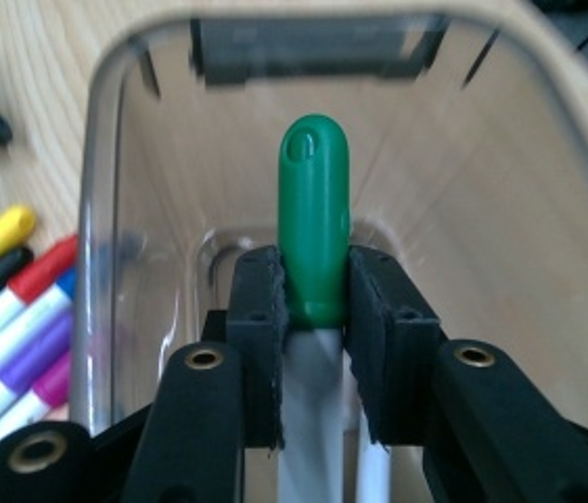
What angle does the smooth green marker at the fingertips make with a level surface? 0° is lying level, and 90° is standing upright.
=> 18 degrees
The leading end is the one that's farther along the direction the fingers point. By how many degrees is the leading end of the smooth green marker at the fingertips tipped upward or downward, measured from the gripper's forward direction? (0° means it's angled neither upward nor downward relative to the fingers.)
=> 66 degrees up
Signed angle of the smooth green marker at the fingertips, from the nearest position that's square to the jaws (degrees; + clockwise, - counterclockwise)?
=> 1
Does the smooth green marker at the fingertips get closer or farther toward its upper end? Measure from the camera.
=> farther
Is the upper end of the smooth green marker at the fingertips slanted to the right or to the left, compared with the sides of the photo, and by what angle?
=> 1 degree right
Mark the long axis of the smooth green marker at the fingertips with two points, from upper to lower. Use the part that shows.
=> column 316, row 114 and column 312, row 328
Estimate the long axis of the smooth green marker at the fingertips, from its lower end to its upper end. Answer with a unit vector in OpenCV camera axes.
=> [0.02, -0.99, 0.11]
